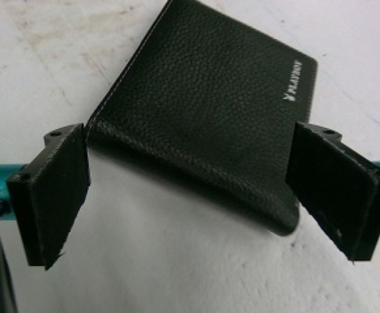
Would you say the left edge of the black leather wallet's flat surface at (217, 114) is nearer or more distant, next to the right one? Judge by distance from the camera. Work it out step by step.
Normal (right, down, forward): x=0.30, y=-0.42, z=-0.86
Result: Nearer.
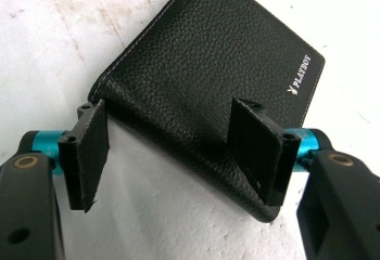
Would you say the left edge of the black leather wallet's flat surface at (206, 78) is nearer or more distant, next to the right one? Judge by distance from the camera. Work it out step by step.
Normal (right, down, forward): x=0.44, y=-0.29, z=-0.85
Result: Nearer.
